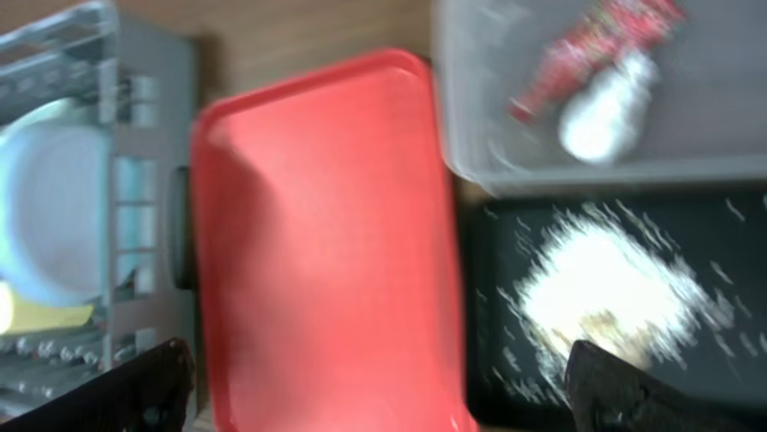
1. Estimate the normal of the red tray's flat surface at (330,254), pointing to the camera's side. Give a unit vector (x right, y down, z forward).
(-0.36, -0.03, -0.93)
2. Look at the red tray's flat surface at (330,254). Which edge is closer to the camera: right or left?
the right edge
